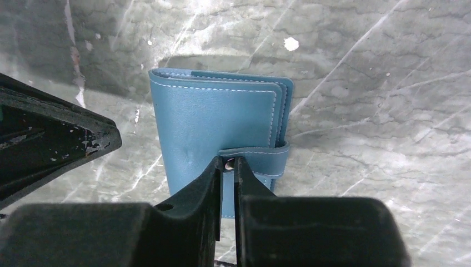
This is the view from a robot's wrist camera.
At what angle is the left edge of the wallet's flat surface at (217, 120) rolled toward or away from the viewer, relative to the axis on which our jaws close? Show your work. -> Normal (right, down, forward): [-0.14, 0.57, -0.81]
Line between the fingertips: [1.00, 0.00, -0.02]
Result: 7° away from the viewer.
